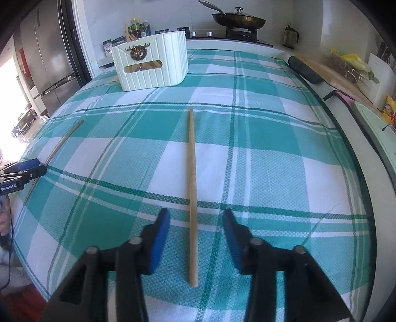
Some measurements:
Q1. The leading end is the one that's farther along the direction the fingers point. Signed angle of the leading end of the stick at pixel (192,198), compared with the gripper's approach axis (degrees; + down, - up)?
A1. -40

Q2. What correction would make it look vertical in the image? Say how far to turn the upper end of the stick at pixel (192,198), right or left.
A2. Turn it right by 1 degree

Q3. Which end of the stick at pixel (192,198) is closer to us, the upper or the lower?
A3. Lower

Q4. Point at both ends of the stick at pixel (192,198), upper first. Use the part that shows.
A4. (191,109) and (194,287)

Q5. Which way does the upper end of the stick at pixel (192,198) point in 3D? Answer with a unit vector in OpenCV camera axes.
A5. x=-0.03, y=-0.78, z=0.63

